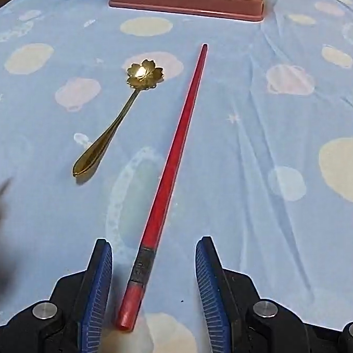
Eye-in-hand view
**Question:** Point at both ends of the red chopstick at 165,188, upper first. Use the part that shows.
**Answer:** 205,44 and 123,330

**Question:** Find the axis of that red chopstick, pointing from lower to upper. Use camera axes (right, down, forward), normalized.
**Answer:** x=0.20, y=-0.75, z=0.63

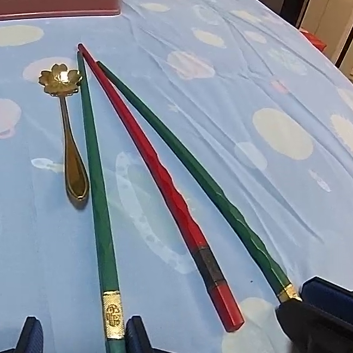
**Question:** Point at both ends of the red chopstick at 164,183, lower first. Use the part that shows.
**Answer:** 236,330 and 79,44

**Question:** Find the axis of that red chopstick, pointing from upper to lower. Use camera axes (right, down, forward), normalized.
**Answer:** x=0.42, y=0.72, z=-0.54

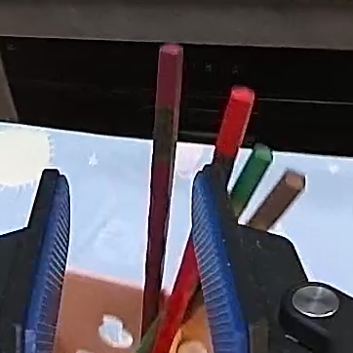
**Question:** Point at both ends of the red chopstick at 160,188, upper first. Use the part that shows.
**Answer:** 171,44 and 148,332

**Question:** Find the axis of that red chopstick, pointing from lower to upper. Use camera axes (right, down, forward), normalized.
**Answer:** x=0.08, y=-0.88, z=-0.46

